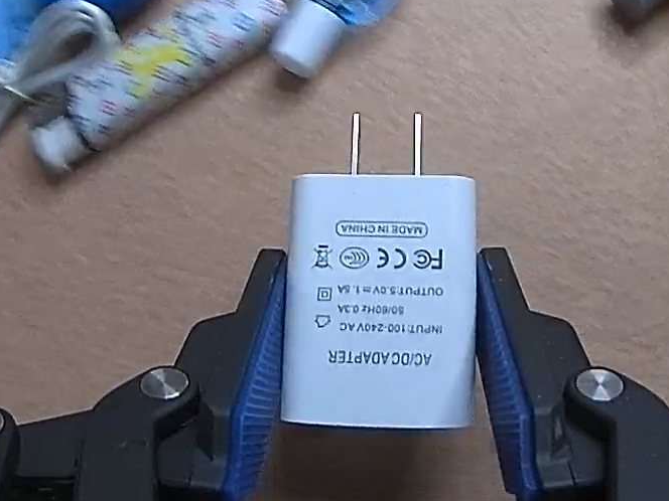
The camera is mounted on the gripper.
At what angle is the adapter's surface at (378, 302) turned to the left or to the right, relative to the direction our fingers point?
4 degrees left
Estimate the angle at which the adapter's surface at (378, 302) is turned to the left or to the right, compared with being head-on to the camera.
3 degrees left
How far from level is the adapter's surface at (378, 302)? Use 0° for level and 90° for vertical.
4 degrees
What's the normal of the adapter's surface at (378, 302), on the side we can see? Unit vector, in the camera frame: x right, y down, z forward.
(-0.12, -0.12, -0.99)
